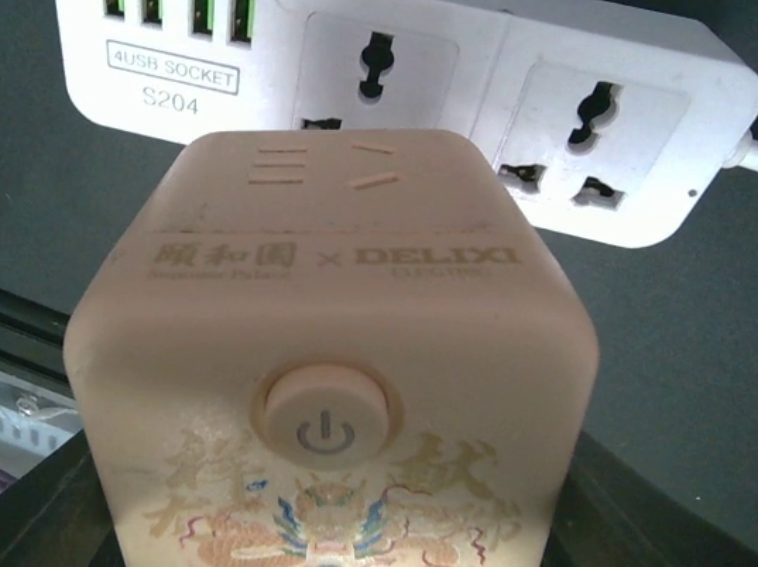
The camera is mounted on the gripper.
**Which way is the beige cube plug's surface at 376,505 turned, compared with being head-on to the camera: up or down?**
down

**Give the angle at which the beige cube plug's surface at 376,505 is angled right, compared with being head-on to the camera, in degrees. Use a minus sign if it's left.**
6

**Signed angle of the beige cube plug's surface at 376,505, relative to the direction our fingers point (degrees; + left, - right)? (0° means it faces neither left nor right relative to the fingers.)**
0

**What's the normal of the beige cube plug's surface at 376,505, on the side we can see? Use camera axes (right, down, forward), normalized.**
(0.09, 0.51, -0.85)

